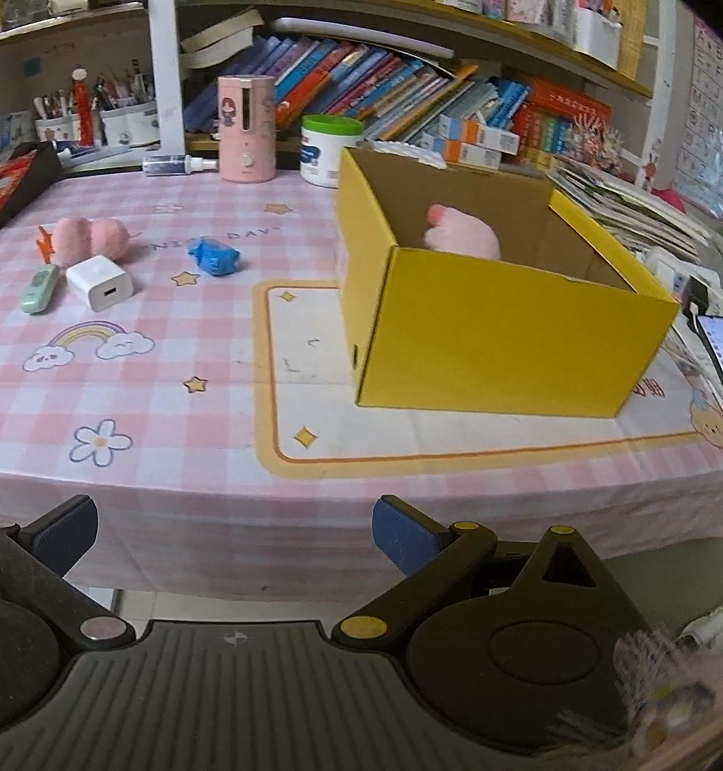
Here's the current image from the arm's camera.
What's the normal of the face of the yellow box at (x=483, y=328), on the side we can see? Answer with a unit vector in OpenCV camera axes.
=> (0.10, 0.71, -0.70)
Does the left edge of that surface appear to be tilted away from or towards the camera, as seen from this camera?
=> Towards.
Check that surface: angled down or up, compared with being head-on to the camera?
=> Down.
